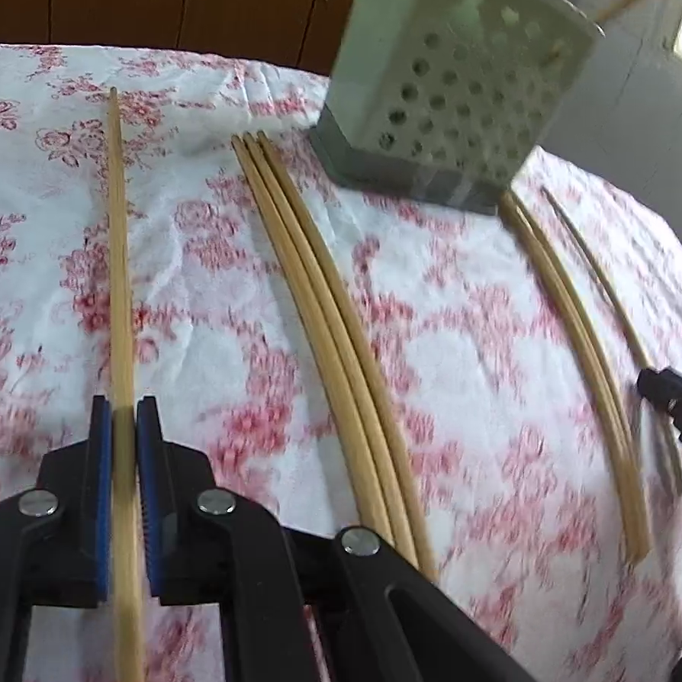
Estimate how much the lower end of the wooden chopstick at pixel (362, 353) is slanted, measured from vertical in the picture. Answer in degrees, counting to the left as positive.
-21
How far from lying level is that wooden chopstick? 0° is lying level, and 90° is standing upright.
0°
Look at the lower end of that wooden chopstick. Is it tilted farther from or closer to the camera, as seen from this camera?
closer
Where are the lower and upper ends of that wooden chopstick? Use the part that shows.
(429, 583) and (258, 134)
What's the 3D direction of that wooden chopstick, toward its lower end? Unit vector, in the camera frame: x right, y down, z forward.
(0.33, 0.83, -0.44)
